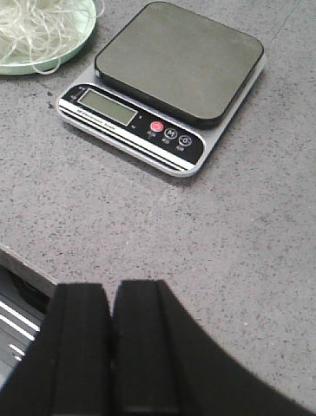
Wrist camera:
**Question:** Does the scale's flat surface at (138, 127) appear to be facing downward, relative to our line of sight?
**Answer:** No

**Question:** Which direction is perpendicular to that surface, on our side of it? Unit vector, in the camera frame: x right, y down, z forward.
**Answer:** [0.15, -0.44, -0.89]

